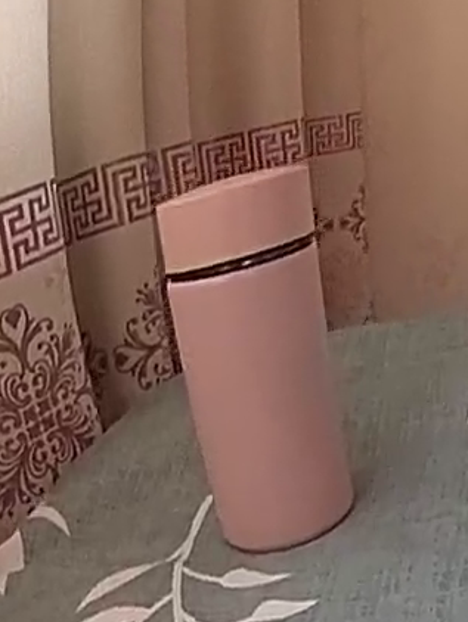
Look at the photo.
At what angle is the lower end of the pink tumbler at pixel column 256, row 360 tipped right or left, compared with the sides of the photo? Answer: 12° right
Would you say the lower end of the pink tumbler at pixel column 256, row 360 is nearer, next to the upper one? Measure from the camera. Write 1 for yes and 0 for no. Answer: 0
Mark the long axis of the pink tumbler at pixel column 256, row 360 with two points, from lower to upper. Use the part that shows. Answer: column 300, row 542 and column 225, row 178
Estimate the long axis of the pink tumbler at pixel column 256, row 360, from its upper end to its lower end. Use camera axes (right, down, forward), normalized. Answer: x=0.24, y=0.94, z=0.22
